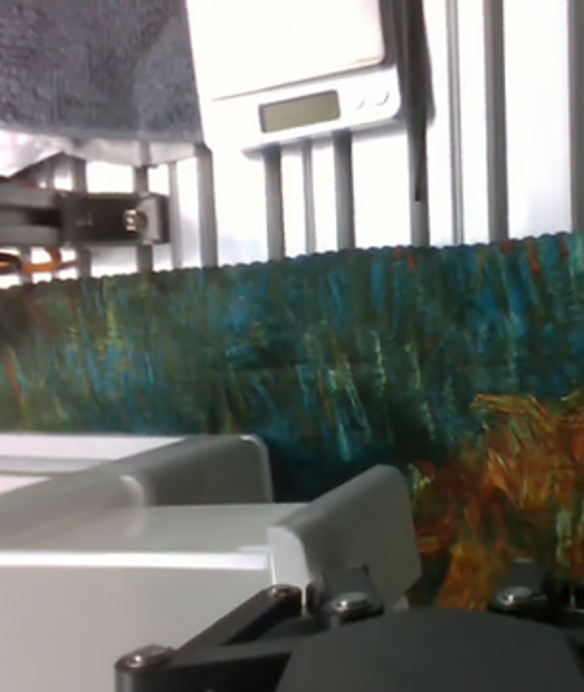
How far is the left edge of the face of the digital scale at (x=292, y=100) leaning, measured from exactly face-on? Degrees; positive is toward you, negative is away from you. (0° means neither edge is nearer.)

-25

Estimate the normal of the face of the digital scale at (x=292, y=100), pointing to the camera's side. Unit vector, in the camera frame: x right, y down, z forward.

x=-0.42, y=0.26, z=-0.87

